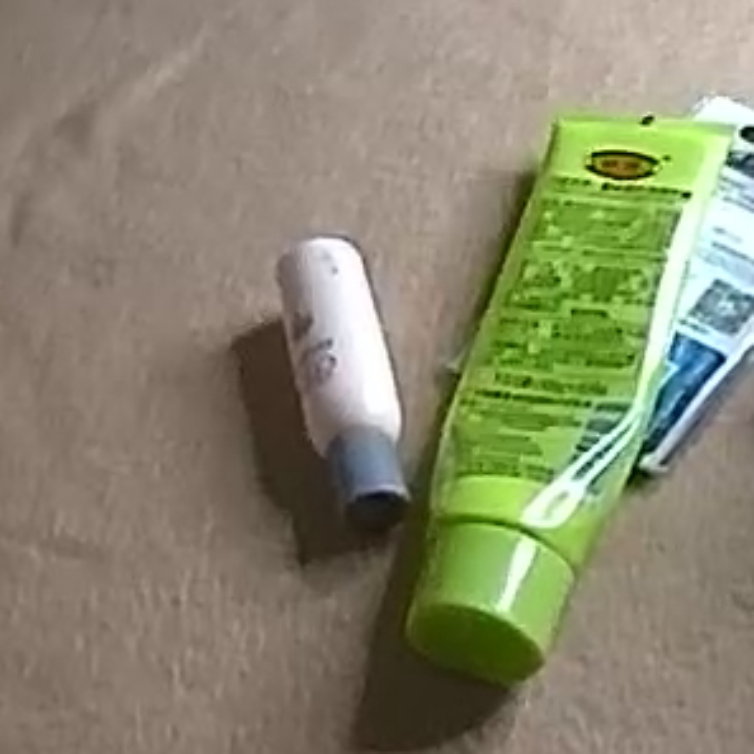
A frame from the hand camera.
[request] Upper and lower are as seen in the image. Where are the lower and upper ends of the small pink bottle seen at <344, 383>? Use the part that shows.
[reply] <384, 528> and <307, 238>
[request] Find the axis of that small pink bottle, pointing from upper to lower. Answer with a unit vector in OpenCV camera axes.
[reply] x=0.22, y=0.78, z=-0.59
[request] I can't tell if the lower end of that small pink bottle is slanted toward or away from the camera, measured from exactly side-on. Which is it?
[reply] Toward
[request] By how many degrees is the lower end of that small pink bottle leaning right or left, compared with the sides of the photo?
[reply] Right by 15 degrees
